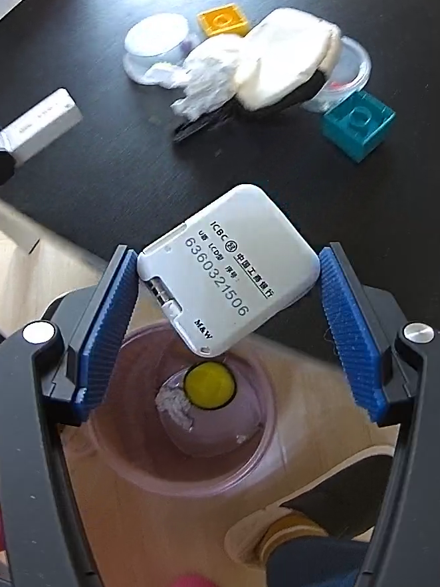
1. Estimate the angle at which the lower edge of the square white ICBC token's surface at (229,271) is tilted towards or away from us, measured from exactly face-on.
towards us by 9 degrees
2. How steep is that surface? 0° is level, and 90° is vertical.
12 degrees
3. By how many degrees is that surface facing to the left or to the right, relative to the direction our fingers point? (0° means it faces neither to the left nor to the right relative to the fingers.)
to the left by 1 degree
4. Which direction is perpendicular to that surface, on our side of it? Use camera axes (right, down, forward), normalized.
[-0.02, -0.11, -0.99]
